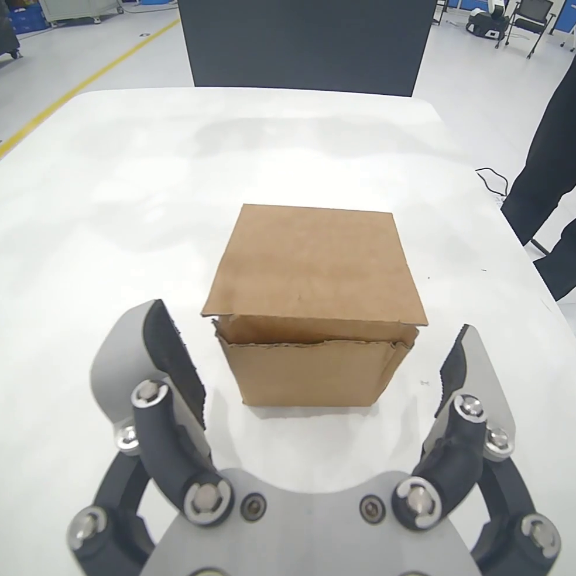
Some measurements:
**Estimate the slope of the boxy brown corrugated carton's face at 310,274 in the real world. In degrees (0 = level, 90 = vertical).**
7 deg

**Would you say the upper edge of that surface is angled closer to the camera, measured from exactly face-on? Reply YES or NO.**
NO

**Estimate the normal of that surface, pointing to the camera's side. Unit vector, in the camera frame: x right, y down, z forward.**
[-0.03, -0.72, -0.69]

